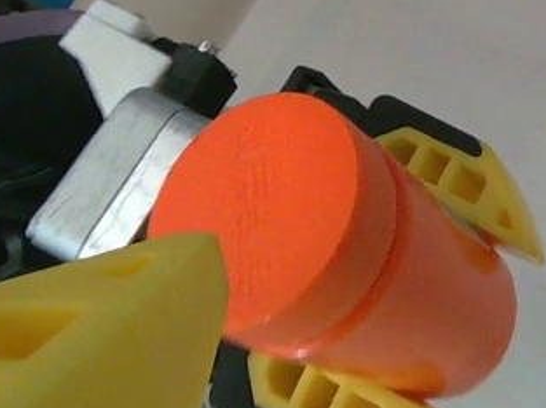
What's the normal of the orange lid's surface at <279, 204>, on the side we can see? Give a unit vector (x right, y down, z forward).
[-0.43, -0.31, -0.85]
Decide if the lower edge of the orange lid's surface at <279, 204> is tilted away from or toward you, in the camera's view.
Toward me.
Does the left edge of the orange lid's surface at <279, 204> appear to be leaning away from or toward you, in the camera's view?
Away from me.
